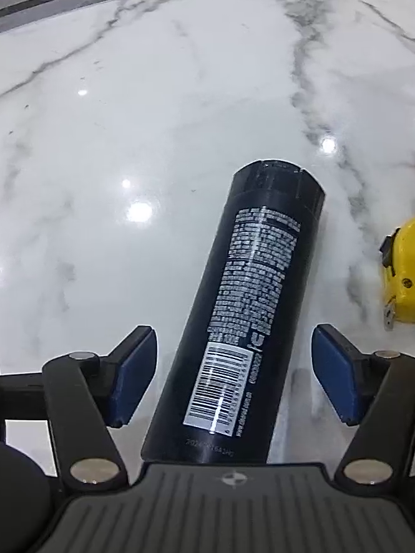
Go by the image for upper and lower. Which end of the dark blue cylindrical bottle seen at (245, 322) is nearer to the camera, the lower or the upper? lower
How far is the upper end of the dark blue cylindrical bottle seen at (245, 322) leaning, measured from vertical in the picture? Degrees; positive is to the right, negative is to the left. 15
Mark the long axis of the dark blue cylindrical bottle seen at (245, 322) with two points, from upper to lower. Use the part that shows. (287, 162) and (200, 481)
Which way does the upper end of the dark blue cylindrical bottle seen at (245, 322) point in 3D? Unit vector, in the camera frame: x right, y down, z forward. (0.28, -0.84, 0.46)
